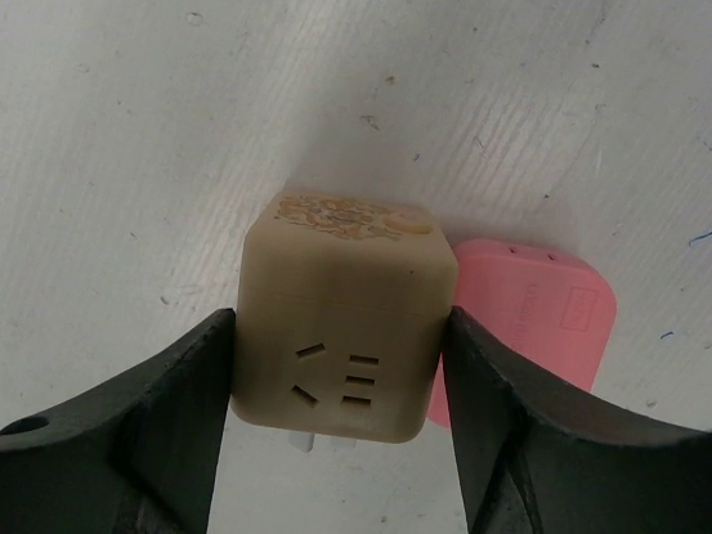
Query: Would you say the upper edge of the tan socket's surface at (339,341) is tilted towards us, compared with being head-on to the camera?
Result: Yep.
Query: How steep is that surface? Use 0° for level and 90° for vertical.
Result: 1 degree.
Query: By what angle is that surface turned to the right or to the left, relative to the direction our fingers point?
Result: 0 degrees.
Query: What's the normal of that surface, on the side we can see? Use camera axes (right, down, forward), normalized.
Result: (-0.01, 0.37, -0.93)
